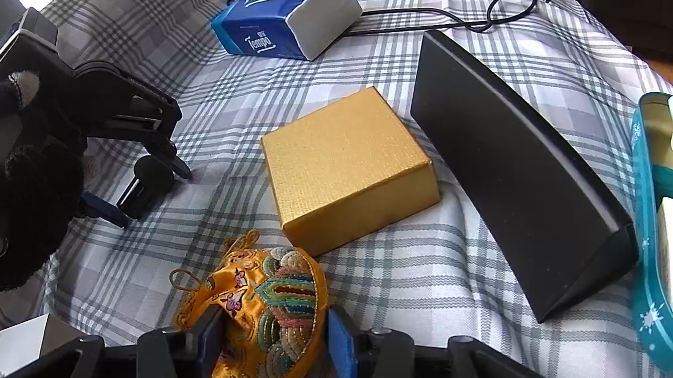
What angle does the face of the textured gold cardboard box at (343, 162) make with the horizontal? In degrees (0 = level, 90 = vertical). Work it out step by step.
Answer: Normal (right, down, forward): [-0.32, -0.63, -0.71]
Up: [-0.29, -0.64, -0.71]
Result: 2 deg
